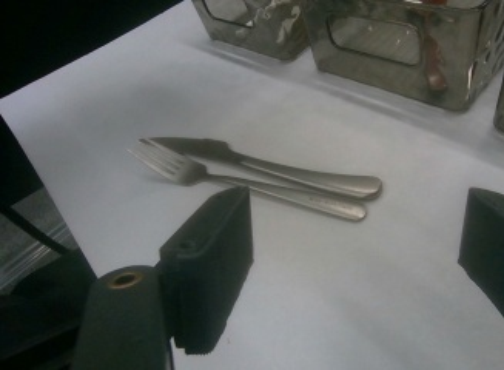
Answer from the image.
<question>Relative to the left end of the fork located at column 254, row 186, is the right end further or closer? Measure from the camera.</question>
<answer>closer</answer>
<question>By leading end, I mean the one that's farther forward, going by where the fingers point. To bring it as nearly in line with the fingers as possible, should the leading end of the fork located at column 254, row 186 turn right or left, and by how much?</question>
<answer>turn it right by 64°</answer>
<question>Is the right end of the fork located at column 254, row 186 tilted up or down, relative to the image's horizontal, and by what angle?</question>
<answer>down by 13°</answer>
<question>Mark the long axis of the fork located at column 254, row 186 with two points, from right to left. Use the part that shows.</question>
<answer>column 366, row 213 and column 127, row 155</answer>
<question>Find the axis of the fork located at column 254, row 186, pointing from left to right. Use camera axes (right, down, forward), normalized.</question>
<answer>[0.79, 0.19, -0.58]</answer>
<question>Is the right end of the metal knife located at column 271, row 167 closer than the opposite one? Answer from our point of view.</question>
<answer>yes</answer>
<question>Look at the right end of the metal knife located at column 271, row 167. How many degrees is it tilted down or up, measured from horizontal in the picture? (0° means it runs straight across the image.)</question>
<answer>down by 15°</answer>
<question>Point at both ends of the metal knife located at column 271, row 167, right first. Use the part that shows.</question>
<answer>column 379, row 196 and column 151, row 135</answer>
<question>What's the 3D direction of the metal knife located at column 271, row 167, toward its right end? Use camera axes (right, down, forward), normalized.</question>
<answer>[0.76, 0.24, -0.61]</answer>
